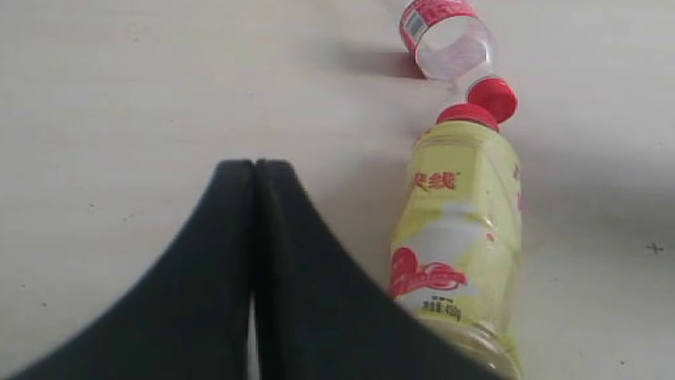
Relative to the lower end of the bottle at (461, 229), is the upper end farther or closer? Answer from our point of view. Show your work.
Ends: upper (468, 104); lower (453, 369)
Axis, lower to upper (right, down, forward): [0.21, -0.63, 0.74]
Result: Farther.
